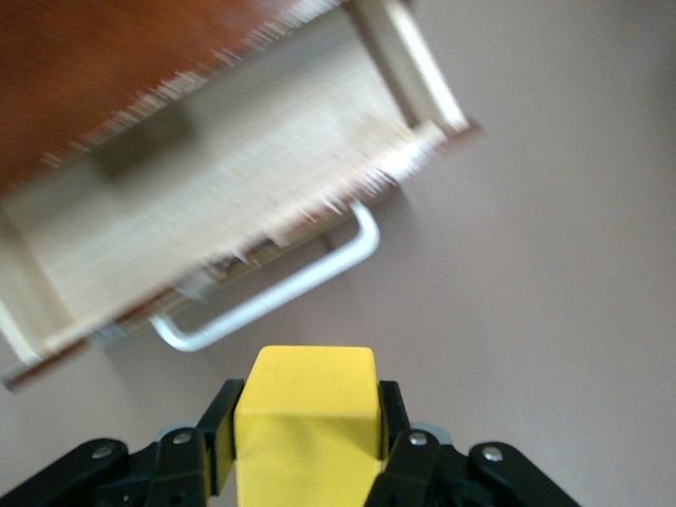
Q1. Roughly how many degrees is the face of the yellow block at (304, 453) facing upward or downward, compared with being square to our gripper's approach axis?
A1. Downward by 2°

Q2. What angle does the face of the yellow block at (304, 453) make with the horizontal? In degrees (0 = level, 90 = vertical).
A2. 8°

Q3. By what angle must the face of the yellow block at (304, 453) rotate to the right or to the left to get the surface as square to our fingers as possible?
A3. Turn it to the right by 4°

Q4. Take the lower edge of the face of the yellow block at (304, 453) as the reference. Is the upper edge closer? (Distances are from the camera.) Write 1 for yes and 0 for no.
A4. 1

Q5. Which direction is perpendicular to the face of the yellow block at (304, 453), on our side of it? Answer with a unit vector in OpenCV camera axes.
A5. [-0.07, 0.15, -0.99]

